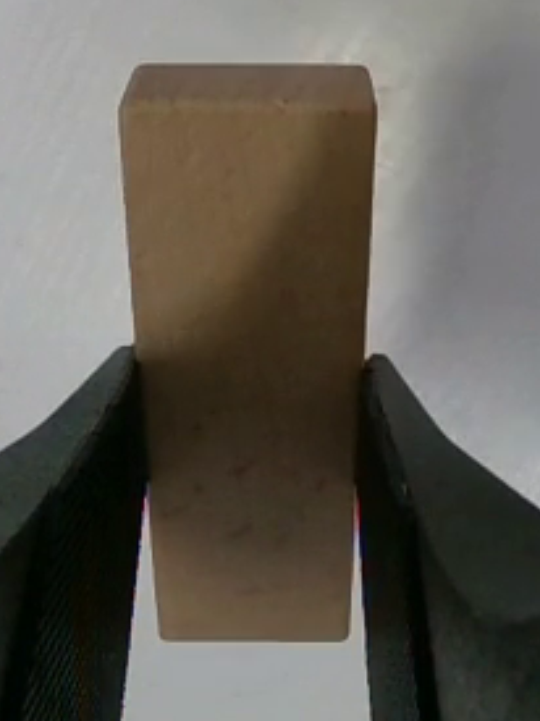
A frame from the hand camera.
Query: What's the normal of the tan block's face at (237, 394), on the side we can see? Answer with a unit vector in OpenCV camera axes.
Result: [0.00, 0.51, -0.86]
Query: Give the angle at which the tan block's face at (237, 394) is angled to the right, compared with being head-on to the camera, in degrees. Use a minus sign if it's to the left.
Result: -2
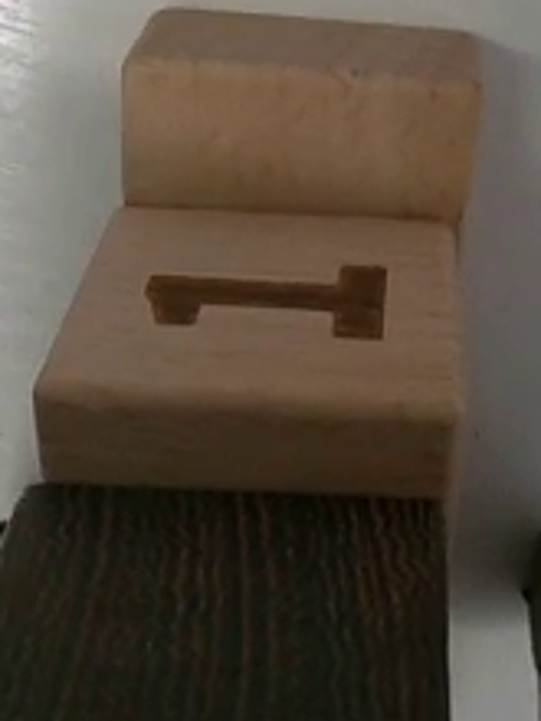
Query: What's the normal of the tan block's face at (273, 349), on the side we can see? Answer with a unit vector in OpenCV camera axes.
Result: [0.01, -0.85, -0.53]
